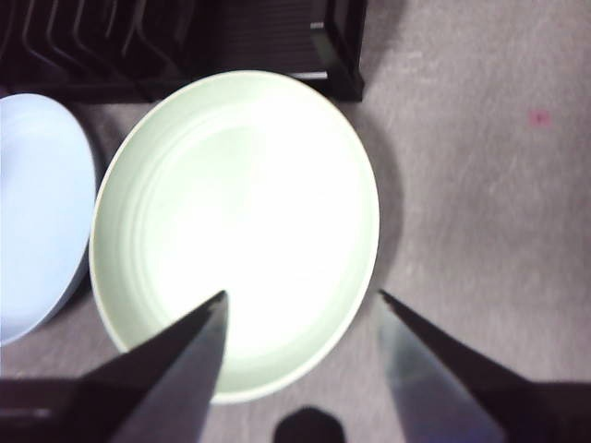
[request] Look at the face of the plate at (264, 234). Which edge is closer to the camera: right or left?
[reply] The right edge
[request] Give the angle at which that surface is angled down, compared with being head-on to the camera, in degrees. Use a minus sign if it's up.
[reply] -9
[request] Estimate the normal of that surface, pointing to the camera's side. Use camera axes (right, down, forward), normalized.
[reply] (-0.36, -0.17, -0.92)
